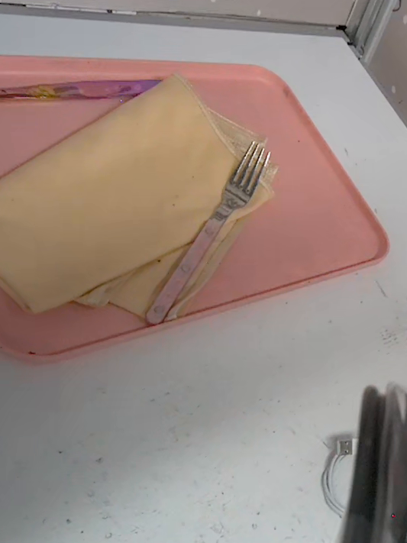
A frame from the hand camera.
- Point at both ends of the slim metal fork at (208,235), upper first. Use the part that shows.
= (267,147) and (149,323)
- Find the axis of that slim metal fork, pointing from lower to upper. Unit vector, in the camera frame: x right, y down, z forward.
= (0.43, -0.64, 0.63)
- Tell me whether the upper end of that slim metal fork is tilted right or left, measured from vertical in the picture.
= Right
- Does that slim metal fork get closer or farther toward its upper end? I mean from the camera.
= Farther
